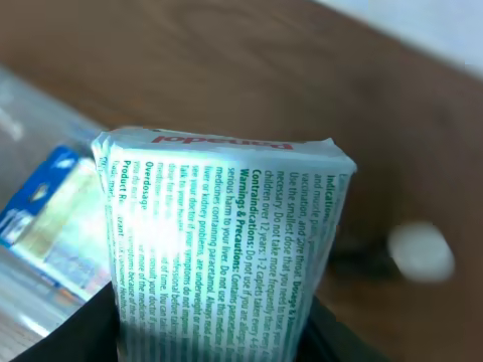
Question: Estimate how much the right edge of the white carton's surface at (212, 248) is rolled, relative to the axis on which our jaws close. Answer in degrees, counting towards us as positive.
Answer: 3

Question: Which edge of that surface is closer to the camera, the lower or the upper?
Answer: upper

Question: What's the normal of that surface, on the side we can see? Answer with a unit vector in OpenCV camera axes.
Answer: [0.06, 0.20, -0.98]

